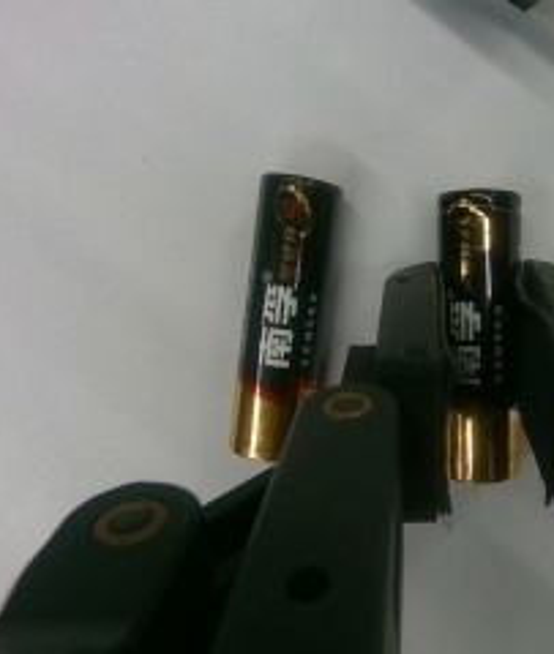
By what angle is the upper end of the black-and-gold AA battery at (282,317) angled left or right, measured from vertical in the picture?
right by 9 degrees
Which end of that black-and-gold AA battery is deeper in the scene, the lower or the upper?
the lower end
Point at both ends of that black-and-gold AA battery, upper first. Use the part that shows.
(304,177) and (261,459)
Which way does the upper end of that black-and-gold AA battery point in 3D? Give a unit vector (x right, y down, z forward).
x=0.14, y=-0.98, z=-0.16
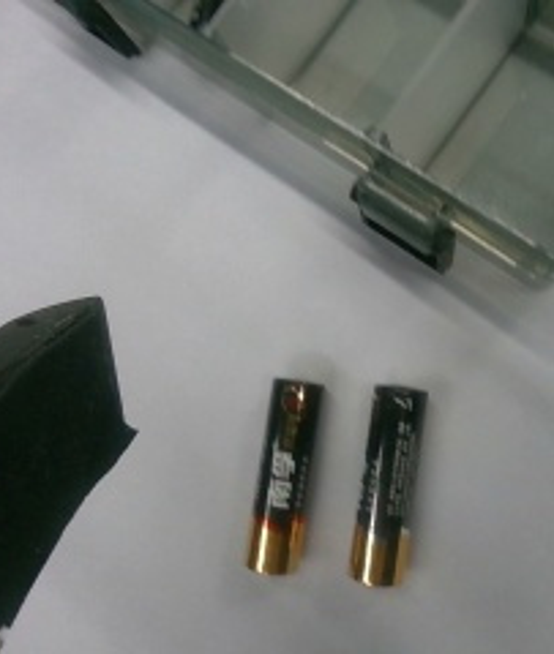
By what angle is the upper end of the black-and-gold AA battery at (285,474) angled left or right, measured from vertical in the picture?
right by 8 degrees
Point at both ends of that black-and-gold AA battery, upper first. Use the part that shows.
(297,380) and (271,574)
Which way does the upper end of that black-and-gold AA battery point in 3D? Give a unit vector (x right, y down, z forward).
x=0.14, y=-0.99, z=0.05
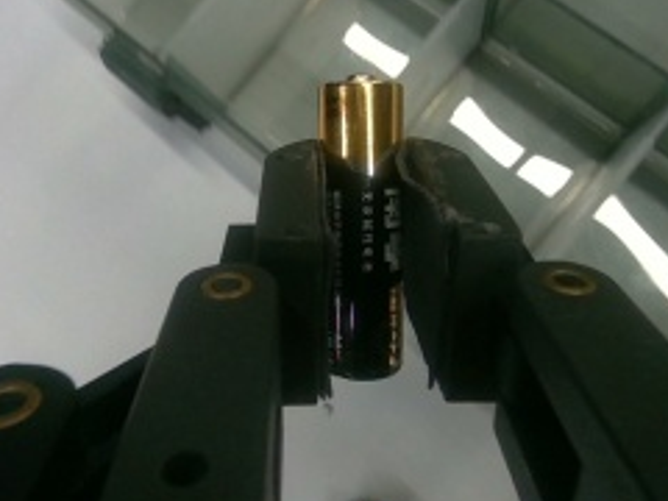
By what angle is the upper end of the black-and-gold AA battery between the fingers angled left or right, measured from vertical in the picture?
left by 2 degrees
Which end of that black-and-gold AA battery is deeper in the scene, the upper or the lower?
the lower end
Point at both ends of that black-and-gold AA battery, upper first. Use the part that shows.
(361,76) and (372,377)
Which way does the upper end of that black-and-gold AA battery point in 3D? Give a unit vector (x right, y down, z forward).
x=-0.05, y=-0.97, z=-0.24
